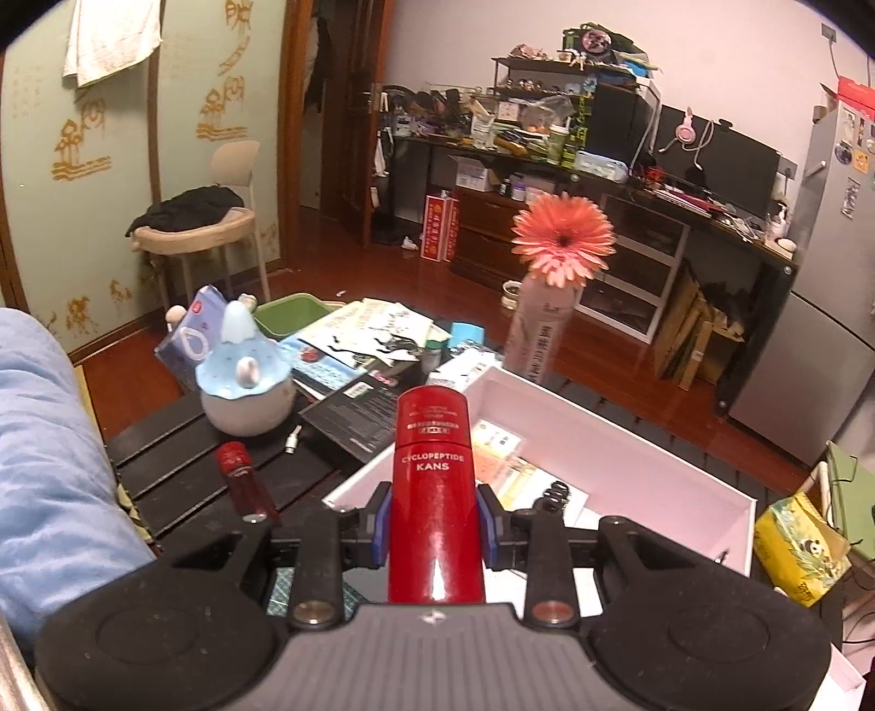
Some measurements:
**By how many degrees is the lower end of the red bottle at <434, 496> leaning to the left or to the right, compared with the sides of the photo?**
4° right

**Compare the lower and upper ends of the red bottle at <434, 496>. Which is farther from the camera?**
Upper

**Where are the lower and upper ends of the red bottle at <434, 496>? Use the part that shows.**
<441, 606> and <427, 386>

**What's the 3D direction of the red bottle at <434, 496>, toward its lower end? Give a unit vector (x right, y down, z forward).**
[0.06, 0.64, -0.77]

